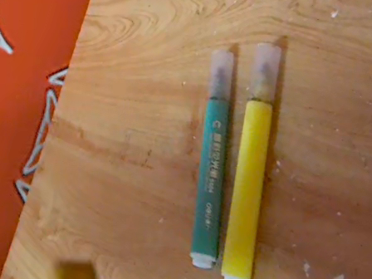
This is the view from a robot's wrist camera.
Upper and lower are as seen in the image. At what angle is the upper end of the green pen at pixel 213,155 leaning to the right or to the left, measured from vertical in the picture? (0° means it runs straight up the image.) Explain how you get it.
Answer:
Ends: upper 225,48; lower 201,268
Result: 6° right
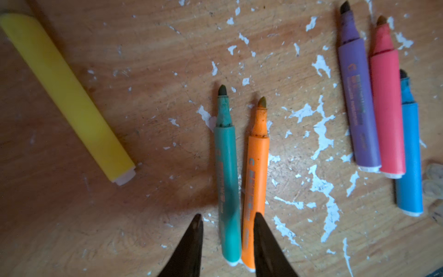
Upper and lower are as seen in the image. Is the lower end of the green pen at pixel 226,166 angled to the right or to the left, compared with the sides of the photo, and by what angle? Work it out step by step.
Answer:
Ends: lower 232,266; upper 221,85
Result: 3° right
